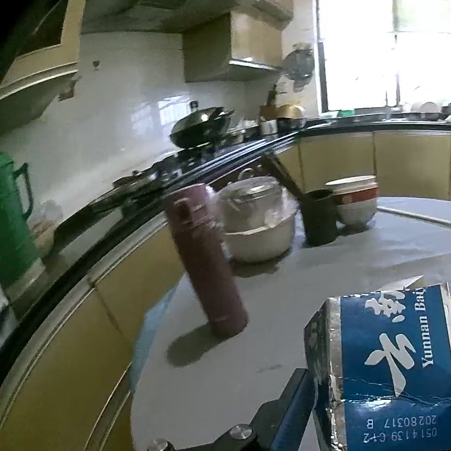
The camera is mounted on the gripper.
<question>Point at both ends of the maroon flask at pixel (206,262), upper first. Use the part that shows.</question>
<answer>(185,187) and (234,336)</answer>
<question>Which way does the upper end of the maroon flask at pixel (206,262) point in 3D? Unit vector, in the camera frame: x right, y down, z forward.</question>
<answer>x=-0.26, y=-0.91, z=-0.32</answer>
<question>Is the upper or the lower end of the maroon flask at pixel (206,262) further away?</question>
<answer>Lower</answer>
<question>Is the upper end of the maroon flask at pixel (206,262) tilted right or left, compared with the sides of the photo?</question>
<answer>Left</answer>
